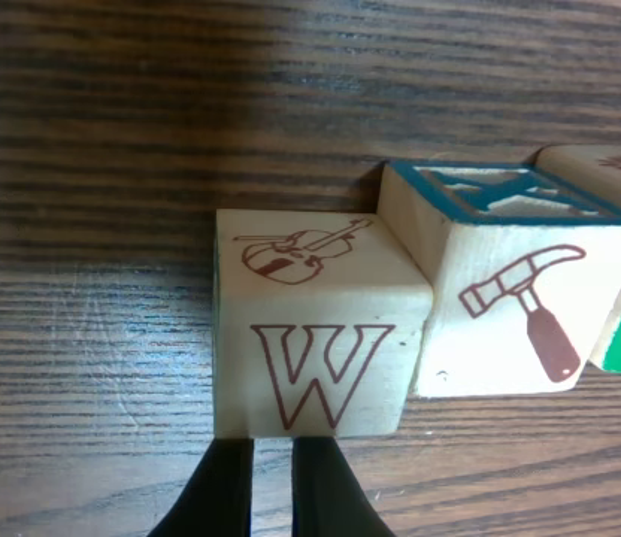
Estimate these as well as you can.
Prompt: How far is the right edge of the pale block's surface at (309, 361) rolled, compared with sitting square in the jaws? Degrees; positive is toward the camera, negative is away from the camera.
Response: -5

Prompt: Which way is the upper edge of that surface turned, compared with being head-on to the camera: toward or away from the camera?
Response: Toward.

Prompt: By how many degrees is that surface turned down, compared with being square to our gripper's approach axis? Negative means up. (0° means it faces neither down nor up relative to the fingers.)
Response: 3

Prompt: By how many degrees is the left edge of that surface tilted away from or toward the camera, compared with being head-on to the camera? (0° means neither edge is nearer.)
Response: 11° toward.

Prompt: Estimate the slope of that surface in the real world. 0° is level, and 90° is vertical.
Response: 1°.

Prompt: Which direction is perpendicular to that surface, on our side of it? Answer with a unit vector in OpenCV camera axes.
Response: [0.16, 0.48, -0.86]

